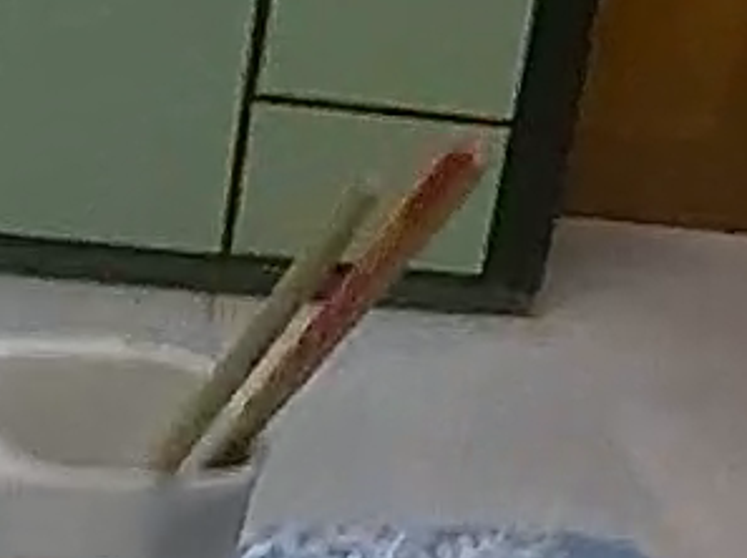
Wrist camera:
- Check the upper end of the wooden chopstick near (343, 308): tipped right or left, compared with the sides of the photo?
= right
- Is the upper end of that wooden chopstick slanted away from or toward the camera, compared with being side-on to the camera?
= toward
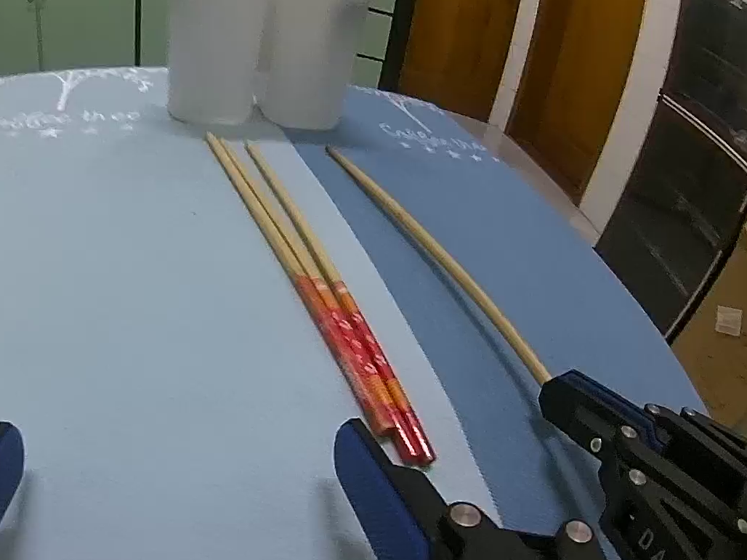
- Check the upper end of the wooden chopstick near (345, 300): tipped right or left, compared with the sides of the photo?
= left
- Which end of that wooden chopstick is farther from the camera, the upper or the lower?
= upper
